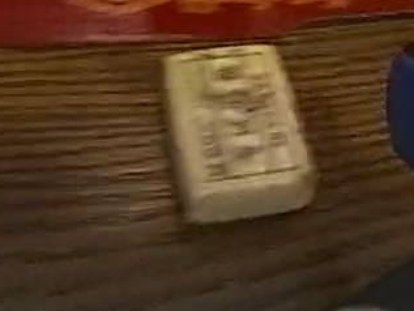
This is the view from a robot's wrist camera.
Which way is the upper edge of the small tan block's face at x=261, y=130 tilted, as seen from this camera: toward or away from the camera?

away from the camera

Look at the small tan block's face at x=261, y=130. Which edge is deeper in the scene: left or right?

the right edge

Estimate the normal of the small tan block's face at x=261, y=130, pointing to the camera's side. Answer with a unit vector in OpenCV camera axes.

[0.17, -0.58, -0.80]

